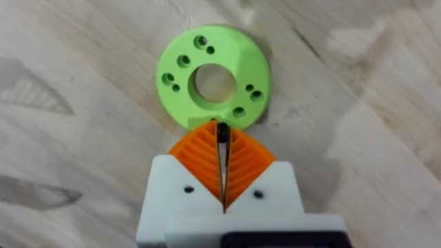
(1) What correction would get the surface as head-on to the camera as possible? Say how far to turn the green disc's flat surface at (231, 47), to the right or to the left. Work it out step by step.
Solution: Normal (right, down, forward): (-0.10, 0.43, -0.90)
Result: turn it 4° right
